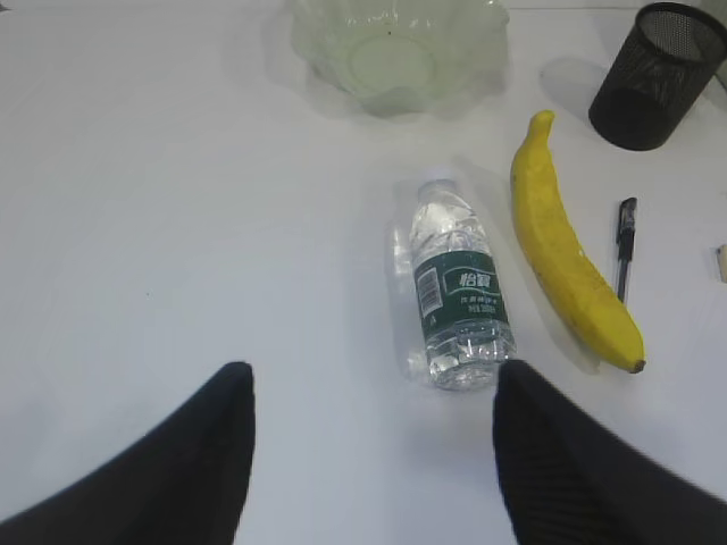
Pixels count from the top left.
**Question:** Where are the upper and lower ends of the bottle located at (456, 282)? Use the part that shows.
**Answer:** (433, 181) and (480, 388)

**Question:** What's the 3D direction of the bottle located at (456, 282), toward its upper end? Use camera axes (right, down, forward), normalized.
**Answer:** (-0.10, -0.85, 0.52)

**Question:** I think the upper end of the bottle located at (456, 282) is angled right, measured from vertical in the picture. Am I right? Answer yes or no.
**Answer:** no

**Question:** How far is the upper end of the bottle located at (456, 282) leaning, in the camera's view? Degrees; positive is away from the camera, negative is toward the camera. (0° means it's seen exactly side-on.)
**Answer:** 30

